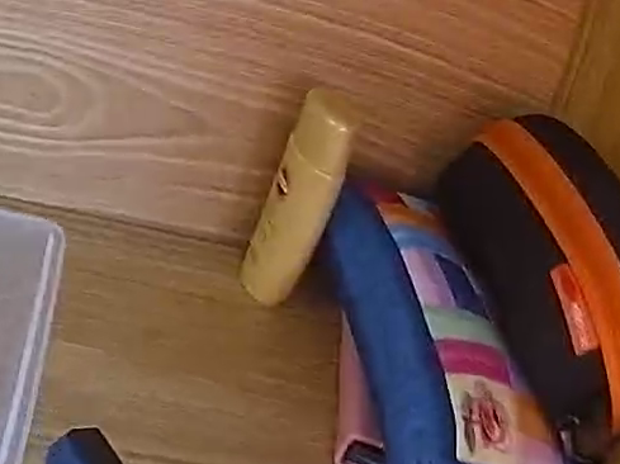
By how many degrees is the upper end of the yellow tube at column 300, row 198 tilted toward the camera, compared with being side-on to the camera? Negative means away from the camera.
25
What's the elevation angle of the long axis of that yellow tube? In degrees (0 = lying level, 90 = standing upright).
89°
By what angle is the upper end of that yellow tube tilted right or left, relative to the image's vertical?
20° right
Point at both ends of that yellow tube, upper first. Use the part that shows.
column 336, row 92 and column 258, row 303
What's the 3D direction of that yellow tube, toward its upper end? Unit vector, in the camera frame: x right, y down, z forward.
x=0.36, y=-0.82, z=-0.44
